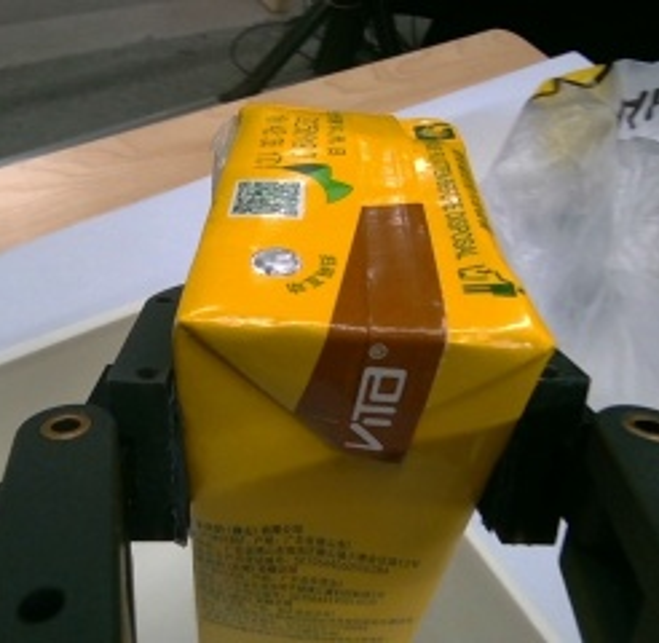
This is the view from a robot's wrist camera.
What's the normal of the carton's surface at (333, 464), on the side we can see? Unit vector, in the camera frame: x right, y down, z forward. (0.03, 0.57, -0.82)
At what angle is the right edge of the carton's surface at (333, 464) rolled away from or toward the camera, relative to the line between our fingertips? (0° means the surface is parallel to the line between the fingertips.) Toward by 4°.
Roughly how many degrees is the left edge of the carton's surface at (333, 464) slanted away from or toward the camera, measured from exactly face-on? Toward by 2°.
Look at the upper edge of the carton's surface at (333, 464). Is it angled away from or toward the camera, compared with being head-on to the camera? Toward.
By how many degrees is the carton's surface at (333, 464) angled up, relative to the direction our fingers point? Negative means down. -17
